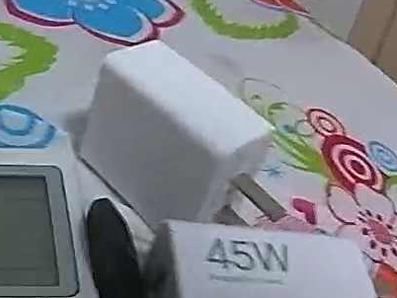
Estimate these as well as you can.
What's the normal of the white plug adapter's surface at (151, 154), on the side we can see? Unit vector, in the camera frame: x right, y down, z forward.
x=-0.60, y=0.31, z=-0.74

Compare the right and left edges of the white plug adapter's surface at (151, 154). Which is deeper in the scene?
The left edge.

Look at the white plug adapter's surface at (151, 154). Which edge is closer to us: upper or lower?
The upper edge.

